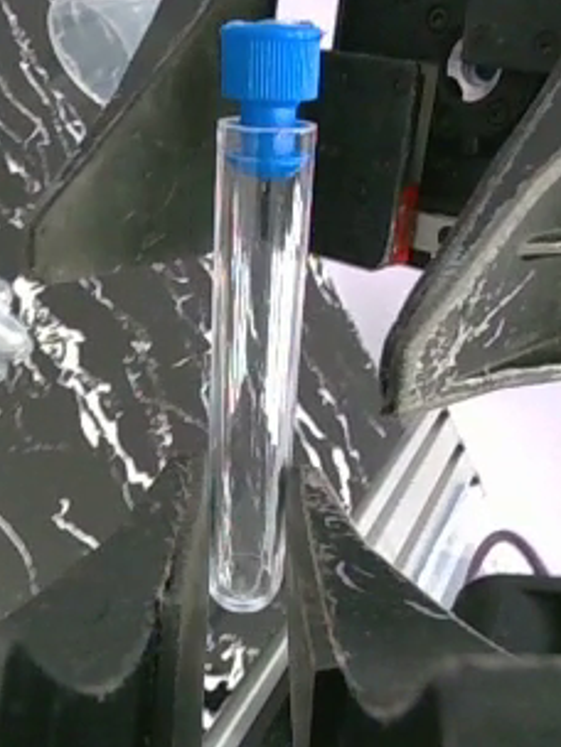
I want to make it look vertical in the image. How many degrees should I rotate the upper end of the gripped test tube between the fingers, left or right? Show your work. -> Ends: upper <267, 22>; lower <244, 611>
Result: turn it left by 2 degrees
